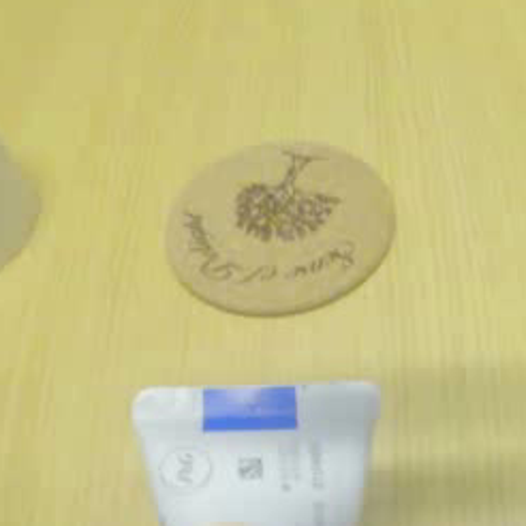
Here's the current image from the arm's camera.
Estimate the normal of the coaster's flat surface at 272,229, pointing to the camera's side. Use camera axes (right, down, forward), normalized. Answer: [-0.17, -0.62, -0.76]
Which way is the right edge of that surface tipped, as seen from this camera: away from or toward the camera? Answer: toward
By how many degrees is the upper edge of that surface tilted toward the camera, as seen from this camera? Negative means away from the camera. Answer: -42
